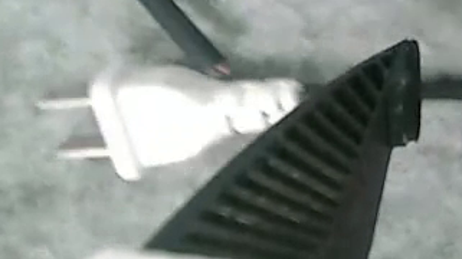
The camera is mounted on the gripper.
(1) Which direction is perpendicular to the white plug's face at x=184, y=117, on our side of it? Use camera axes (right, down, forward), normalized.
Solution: [-0.31, 0.55, -0.78]
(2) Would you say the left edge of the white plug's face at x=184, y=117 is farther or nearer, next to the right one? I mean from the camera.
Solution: farther
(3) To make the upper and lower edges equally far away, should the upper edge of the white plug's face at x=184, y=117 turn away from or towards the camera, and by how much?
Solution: turn it 35 degrees away from the camera
